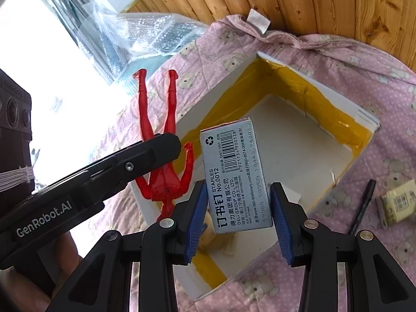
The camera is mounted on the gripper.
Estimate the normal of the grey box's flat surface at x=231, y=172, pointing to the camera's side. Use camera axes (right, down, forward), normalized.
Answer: (-0.37, -0.24, -0.90)
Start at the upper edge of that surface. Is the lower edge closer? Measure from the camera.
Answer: Yes
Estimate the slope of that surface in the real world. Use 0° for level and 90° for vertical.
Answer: 10 degrees
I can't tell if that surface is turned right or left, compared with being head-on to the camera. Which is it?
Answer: Left
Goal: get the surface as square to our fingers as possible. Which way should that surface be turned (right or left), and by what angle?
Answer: Turn it right by 17 degrees
